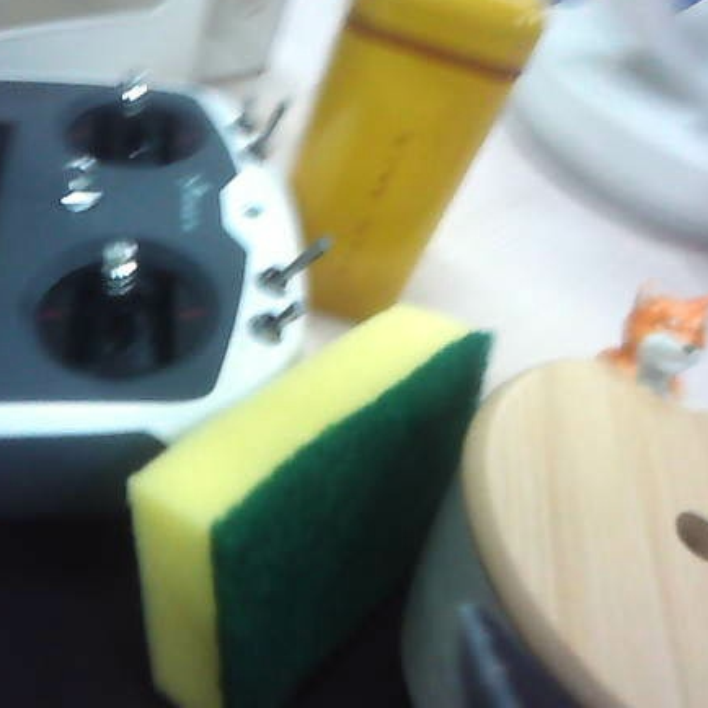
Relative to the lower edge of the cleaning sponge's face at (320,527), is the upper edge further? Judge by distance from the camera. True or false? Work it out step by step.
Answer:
Normal (right, down, forward): x=0.76, y=0.37, z=-0.53
Result: False.
